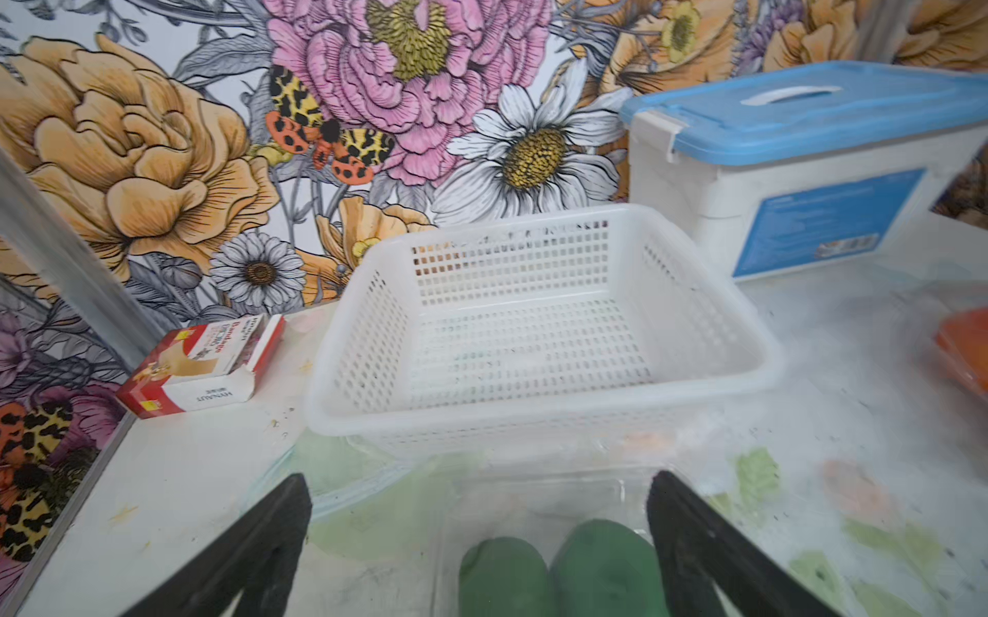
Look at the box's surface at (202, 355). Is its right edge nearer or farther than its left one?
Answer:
nearer
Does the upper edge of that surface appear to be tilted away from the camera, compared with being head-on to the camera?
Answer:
yes
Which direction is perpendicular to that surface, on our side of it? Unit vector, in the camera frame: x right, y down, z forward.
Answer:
x=-0.11, y=-0.77, z=-0.62
